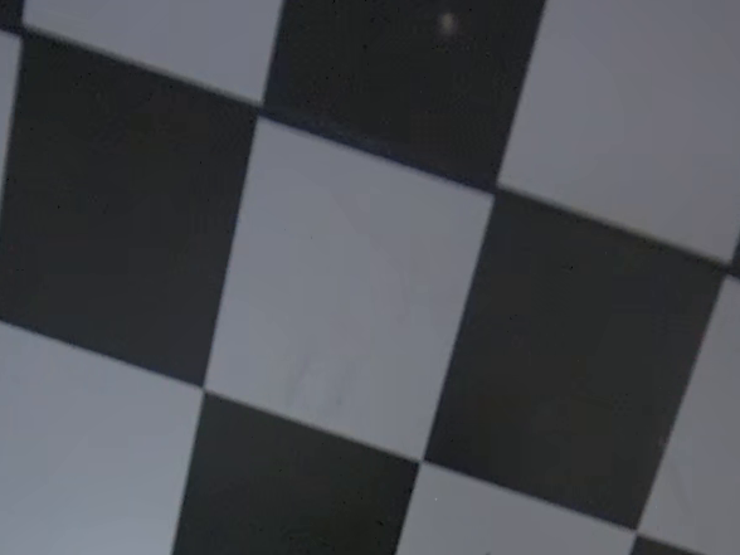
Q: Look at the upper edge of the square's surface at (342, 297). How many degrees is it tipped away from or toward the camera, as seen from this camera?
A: 10 degrees away from the camera.
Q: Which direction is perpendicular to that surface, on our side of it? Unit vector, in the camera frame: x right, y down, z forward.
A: [-0.08, -0.20, -0.98]
